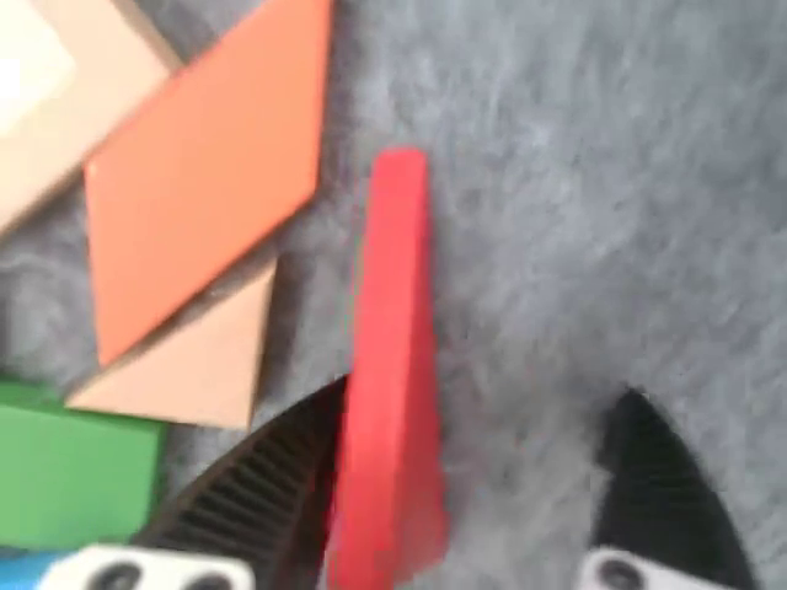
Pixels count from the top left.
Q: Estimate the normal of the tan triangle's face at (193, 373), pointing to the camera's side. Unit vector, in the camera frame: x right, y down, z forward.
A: (0.07, 0.38, -0.92)
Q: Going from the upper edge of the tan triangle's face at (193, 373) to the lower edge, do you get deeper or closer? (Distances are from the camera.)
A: deeper
